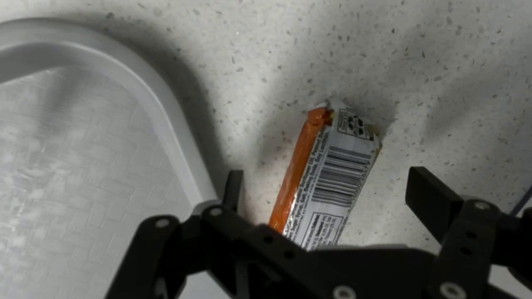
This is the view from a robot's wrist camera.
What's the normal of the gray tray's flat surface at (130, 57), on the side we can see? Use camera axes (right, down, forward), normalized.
[0.13, 0.35, -0.93]
